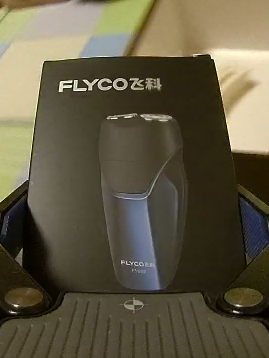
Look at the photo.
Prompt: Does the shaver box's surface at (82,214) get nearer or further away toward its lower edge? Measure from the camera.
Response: Nearer

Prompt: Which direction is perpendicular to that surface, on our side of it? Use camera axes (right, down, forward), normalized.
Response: x=-0.01, y=-0.36, z=-0.93

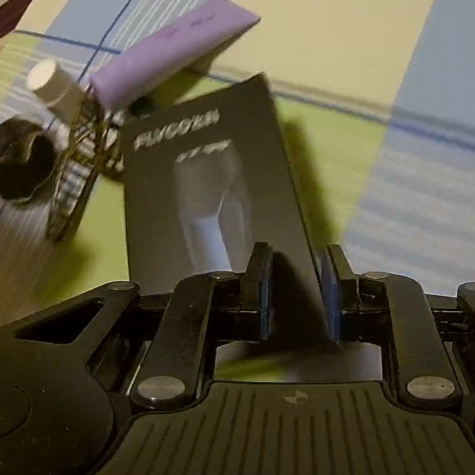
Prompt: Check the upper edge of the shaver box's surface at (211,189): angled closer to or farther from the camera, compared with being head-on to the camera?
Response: Farther

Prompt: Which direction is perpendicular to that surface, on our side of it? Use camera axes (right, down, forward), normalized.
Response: x=-0.33, y=-0.28, z=-0.90

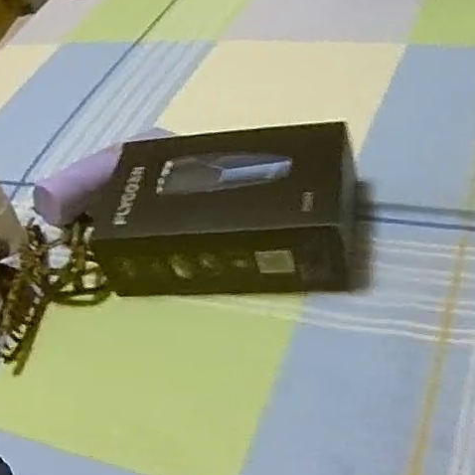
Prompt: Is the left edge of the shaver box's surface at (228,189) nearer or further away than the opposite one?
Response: Further away

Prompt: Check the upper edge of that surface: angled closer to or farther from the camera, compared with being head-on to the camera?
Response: Farther

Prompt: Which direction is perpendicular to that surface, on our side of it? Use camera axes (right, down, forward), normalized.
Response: x=-0.22, y=-0.69, z=-0.69

